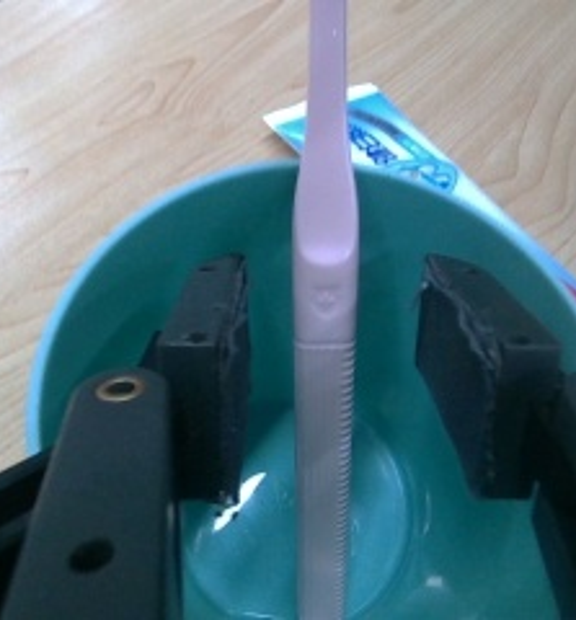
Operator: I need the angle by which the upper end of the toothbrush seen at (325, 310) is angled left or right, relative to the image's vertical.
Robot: Right by 1 deg.
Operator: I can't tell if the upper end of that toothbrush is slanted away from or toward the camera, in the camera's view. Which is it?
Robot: Toward.
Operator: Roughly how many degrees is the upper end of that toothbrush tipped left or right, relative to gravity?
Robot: Left by 15 deg.
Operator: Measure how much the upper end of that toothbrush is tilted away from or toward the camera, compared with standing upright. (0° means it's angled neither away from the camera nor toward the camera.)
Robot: Away by 37 deg.
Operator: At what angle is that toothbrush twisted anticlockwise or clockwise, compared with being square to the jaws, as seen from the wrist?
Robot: 0 deg.
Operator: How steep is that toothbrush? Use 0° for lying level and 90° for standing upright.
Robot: 51 deg.
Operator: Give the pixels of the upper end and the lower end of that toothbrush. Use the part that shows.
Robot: (329, 1) and (320, 619)
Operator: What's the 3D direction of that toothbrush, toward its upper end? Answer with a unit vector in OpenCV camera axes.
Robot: x=-0.01, y=-0.94, z=-0.35
